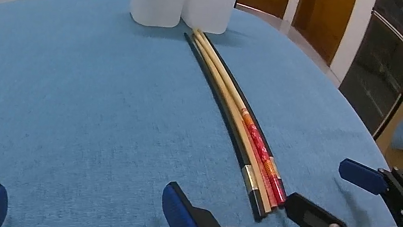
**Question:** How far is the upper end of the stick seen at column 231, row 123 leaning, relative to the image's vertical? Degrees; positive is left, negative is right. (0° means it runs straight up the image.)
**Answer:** 22

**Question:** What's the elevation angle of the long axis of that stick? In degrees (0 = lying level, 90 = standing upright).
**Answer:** 0 deg.

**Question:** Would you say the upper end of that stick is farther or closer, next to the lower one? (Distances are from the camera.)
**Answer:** Farther.

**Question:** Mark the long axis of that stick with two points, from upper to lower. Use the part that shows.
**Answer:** column 186, row 32 and column 261, row 220

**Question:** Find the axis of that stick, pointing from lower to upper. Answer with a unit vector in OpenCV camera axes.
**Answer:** (-0.25, -0.71, 0.66)

